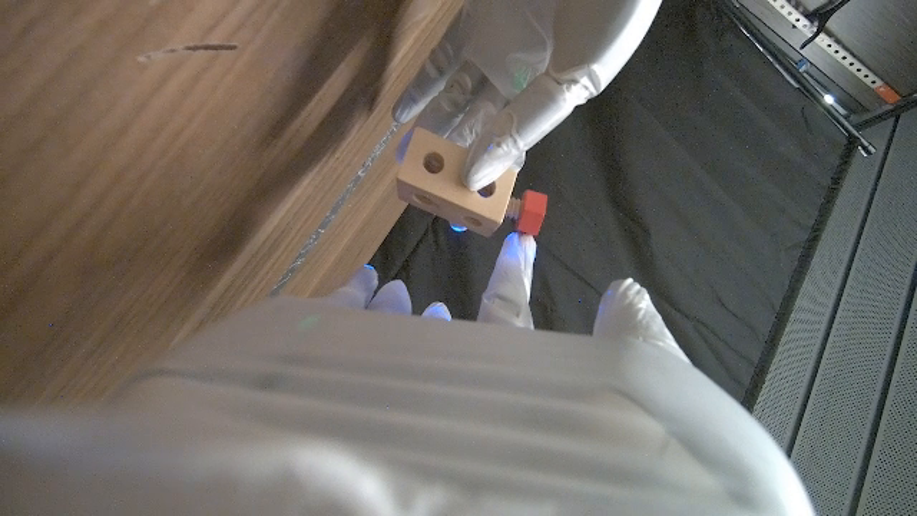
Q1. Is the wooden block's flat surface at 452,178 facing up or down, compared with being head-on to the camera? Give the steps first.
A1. Normal (right, down, forward): (0.17, -0.11, -0.98)
Result: Up

